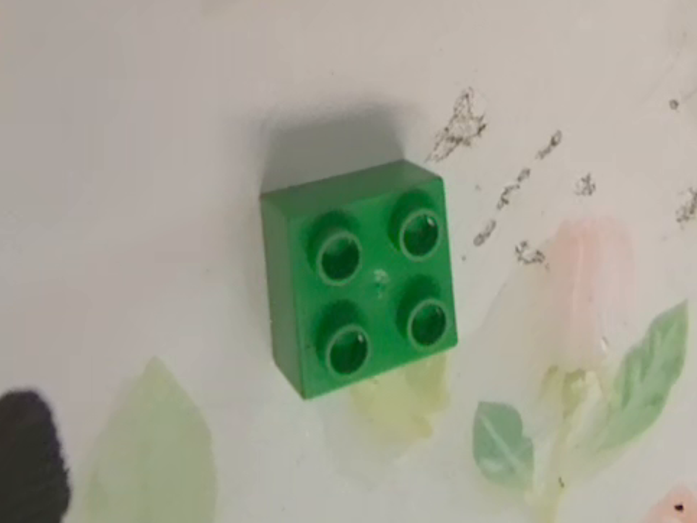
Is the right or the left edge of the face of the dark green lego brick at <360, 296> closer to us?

The left edge

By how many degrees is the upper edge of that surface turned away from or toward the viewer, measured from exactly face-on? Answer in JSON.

{"direction": "toward", "degrees": 16}

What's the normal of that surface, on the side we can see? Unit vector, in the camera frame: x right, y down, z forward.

[0.30, 0.23, -0.92]

